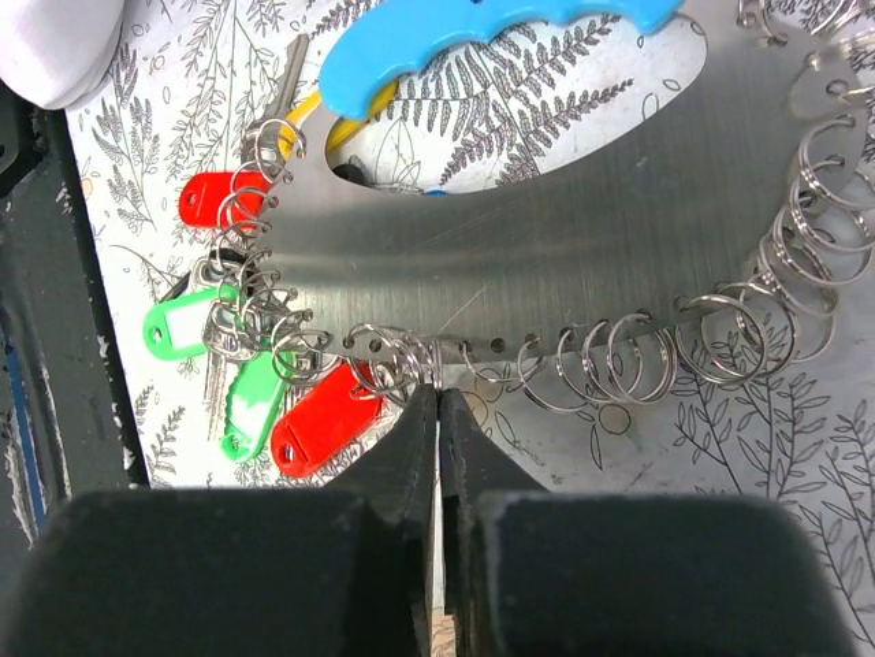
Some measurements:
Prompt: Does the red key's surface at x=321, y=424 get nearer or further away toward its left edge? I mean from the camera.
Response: further away

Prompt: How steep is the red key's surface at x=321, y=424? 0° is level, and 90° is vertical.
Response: 3 degrees

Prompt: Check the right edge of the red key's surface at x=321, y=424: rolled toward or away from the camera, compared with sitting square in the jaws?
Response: toward the camera

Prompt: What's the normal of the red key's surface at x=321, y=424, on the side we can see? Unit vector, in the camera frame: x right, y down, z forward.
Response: [-0.37, -0.06, -0.93]

